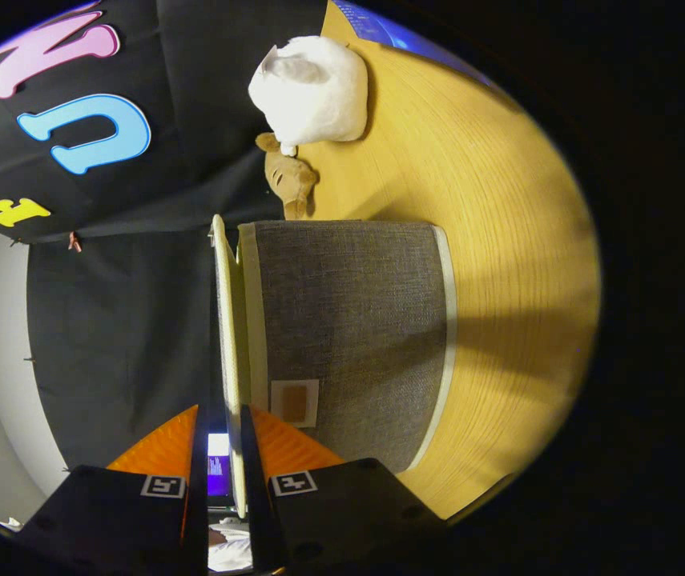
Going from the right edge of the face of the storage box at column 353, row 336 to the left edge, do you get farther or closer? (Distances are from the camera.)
Closer.
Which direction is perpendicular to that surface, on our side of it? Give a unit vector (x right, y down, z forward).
(0.39, -0.10, -0.91)
